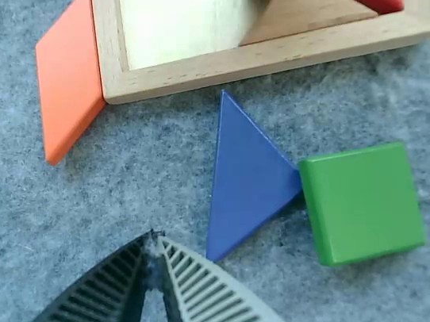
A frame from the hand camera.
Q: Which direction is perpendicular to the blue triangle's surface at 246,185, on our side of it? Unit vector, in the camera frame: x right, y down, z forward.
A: [-0.12, -0.19, -0.97]
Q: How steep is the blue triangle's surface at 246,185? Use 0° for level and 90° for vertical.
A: 2 deg
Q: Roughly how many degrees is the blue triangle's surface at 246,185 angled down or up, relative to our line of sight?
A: 7 deg up
